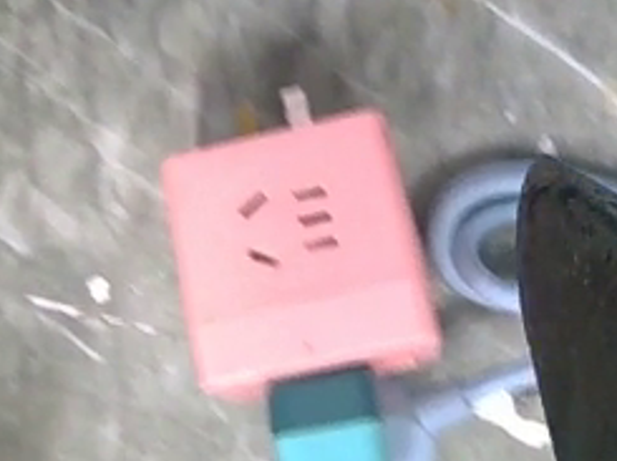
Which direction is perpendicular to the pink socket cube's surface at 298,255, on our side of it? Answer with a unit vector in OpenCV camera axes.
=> x=-0.13, y=-0.19, z=-0.97
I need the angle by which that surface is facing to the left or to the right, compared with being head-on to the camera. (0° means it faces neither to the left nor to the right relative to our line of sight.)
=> 8 degrees to the left
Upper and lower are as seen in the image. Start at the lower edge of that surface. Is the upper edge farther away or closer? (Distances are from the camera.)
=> Farther away
